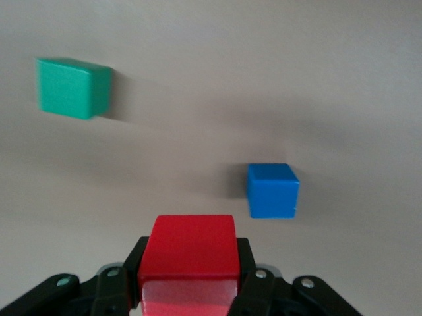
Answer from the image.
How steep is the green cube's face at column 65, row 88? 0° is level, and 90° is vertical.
1°.
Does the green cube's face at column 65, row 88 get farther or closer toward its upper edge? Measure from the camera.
Closer.
